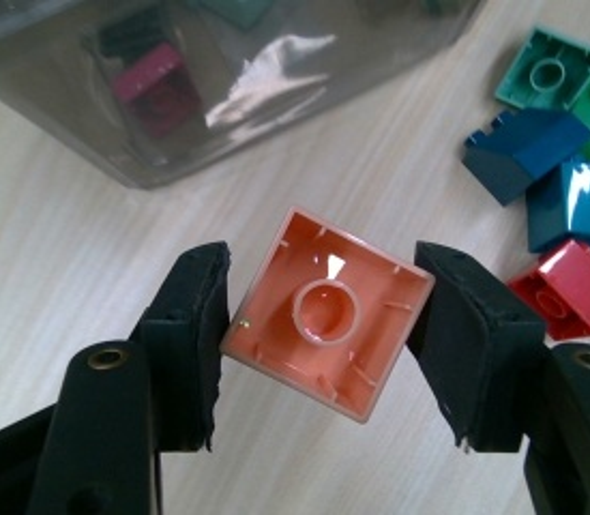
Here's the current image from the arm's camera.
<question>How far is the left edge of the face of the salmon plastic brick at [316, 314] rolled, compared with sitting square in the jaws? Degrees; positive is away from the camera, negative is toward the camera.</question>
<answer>-3</answer>
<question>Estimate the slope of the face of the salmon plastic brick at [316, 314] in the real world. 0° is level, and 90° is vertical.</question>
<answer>12 deg.</answer>
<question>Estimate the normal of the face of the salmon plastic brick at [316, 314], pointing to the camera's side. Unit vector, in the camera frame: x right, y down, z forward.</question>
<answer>[0.08, -0.07, -0.99]</answer>
